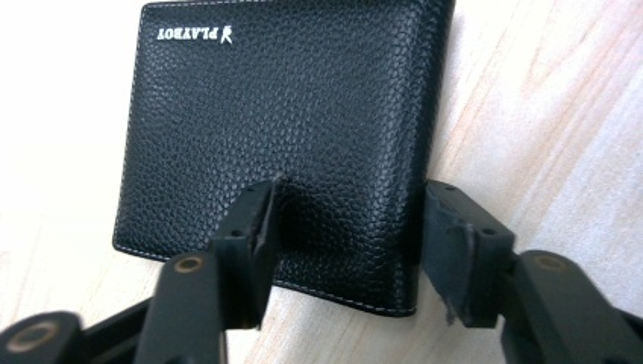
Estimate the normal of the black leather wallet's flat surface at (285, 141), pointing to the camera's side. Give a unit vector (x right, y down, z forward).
[-0.29, -0.01, -0.96]
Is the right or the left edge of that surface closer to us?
right
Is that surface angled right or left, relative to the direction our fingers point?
left
